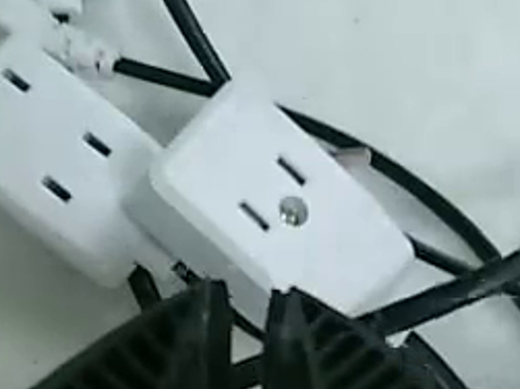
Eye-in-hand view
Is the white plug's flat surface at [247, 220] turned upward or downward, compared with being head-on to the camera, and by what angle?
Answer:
up by 14°
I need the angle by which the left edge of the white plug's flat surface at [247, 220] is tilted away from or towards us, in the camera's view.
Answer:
towards by 12°
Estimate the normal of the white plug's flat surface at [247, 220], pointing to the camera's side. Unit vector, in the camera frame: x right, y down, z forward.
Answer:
x=0.22, y=-0.26, z=-0.94
